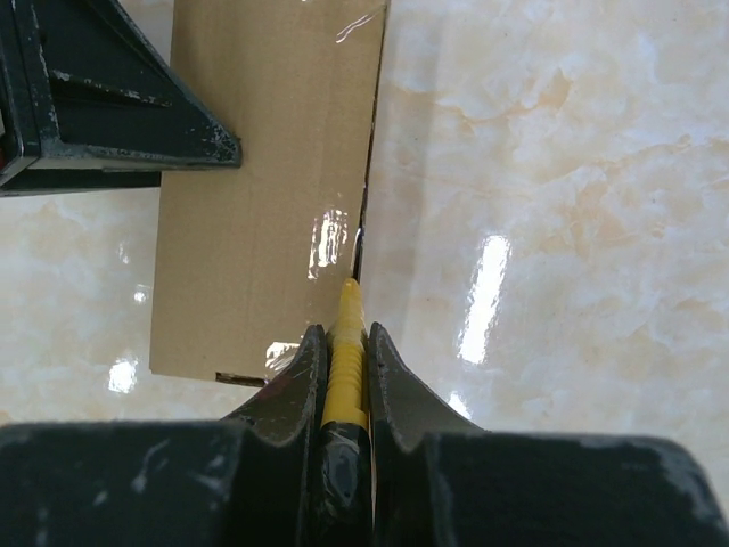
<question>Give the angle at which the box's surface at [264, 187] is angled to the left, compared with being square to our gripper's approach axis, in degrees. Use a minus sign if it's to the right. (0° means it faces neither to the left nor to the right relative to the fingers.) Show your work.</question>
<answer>Normal (right, down, forward): [0.02, 0.11, -0.99]
Fingers: [0.00, -0.76, 0.65]
Result: -1</answer>
